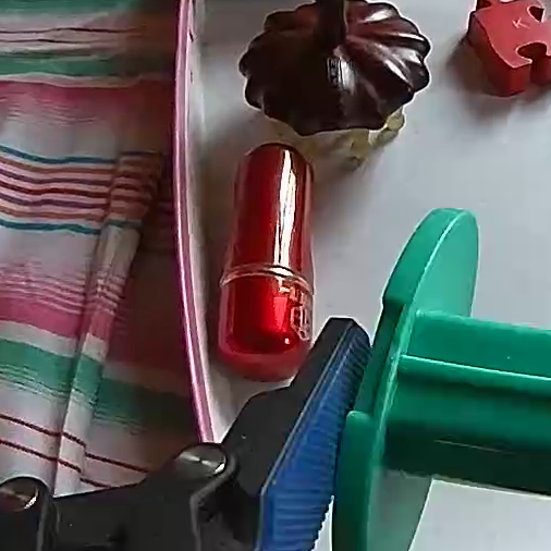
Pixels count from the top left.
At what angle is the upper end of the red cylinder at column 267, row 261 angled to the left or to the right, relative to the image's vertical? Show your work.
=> Ends: upper column 278, row 141; lower column 262, row 381
Result: To the right by 4 deg.
